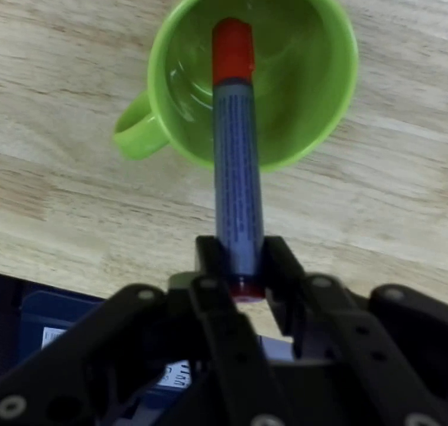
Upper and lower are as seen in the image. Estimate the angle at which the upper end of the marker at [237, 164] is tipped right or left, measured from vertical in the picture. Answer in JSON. {"direction": "left", "degrees": 2}
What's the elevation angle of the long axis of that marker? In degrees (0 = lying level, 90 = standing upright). 57°
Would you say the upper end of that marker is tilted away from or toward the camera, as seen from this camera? Away
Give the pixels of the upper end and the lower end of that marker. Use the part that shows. [231, 17] and [242, 300]
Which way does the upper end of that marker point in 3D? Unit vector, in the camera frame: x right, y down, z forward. x=-0.02, y=-0.92, z=0.38
